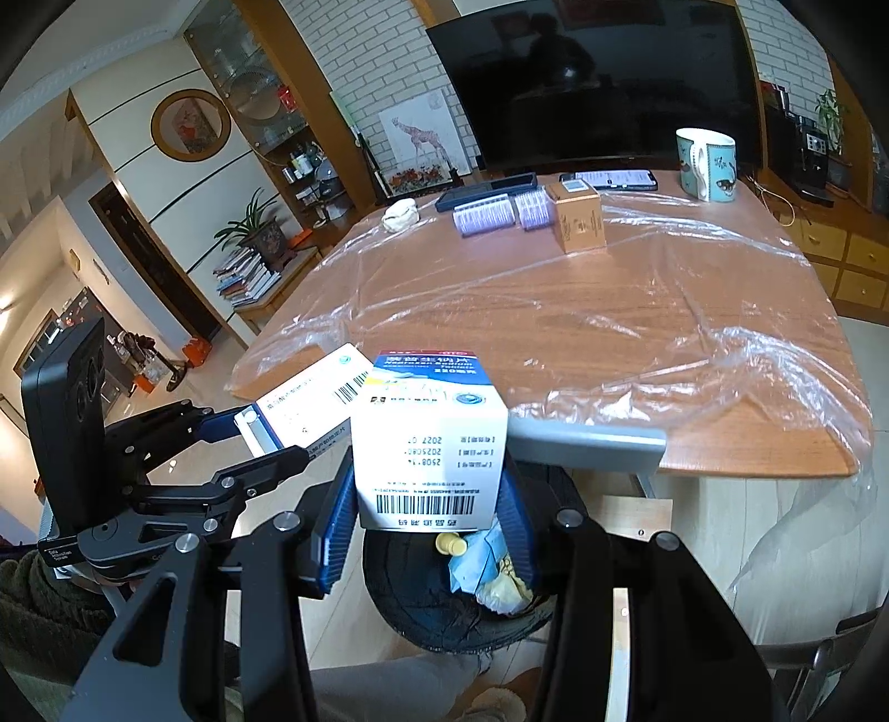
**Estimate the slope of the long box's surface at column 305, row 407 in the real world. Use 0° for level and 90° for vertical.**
22°

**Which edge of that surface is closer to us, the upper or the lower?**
lower

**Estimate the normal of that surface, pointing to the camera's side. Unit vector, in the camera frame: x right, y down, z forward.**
x=0.03, y=-0.65, z=-0.76

